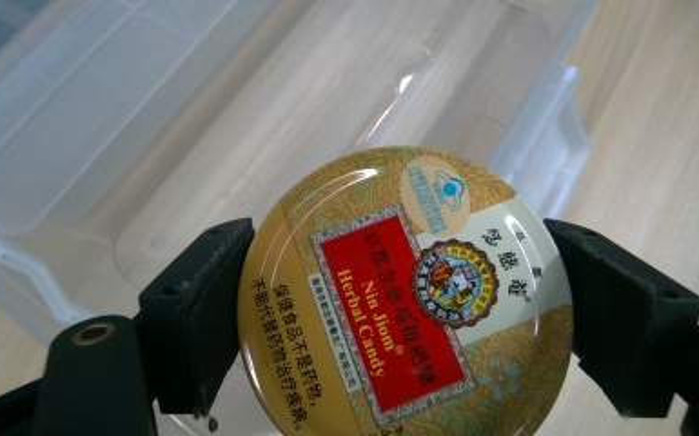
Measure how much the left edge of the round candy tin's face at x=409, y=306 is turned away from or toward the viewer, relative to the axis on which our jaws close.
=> away from the viewer by 1°
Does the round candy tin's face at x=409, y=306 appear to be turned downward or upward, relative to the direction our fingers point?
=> upward
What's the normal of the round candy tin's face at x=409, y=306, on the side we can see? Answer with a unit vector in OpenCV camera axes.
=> x=-0.05, y=-0.21, z=-0.98
